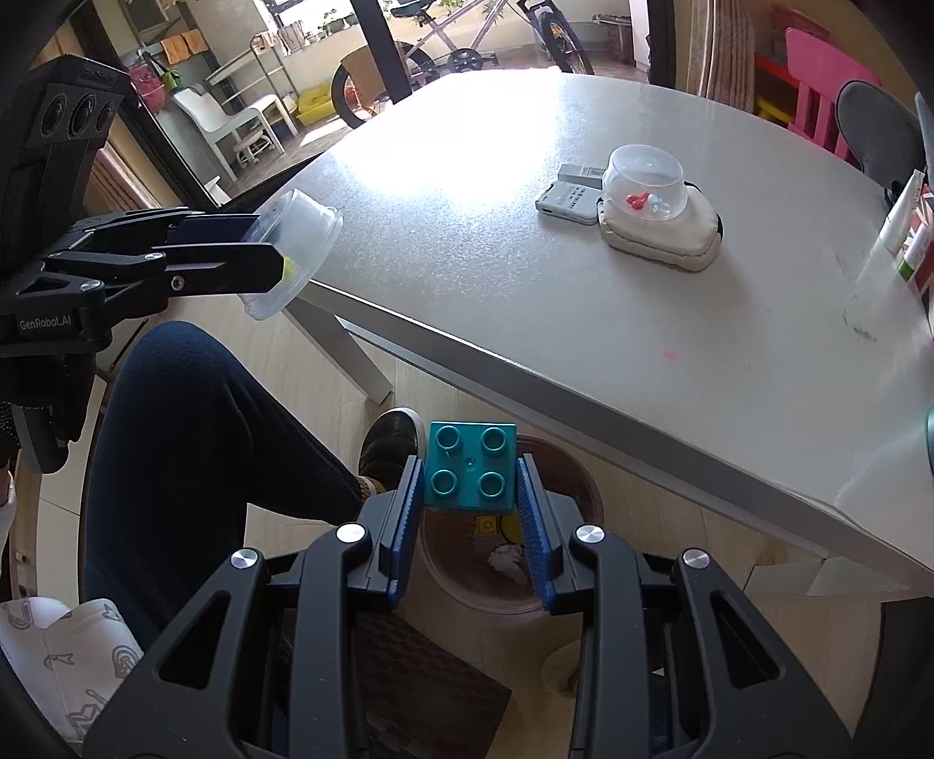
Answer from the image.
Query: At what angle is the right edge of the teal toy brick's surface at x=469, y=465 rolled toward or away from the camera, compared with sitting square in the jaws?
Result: 3 degrees toward the camera
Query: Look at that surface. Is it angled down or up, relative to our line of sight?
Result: up
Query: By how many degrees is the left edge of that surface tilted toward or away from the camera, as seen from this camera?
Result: 3 degrees away from the camera
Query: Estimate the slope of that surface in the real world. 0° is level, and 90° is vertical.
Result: 10 degrees
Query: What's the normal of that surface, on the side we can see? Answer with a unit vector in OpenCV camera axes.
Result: [-0.06, -0.44, -0.90]
